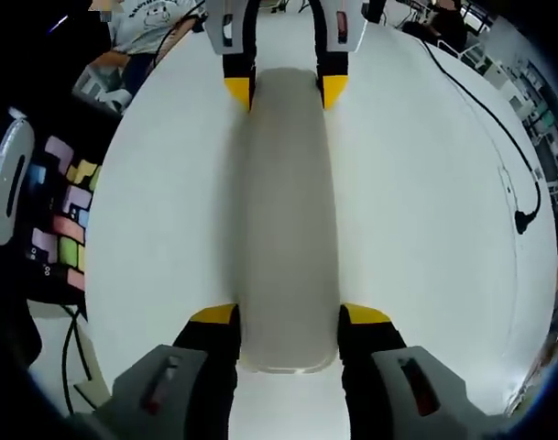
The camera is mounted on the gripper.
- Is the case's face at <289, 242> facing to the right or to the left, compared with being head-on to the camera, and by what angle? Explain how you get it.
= Normal (right, down, forward): x=-0.06, y=-0.25, z=-0.97
Result: 0°.
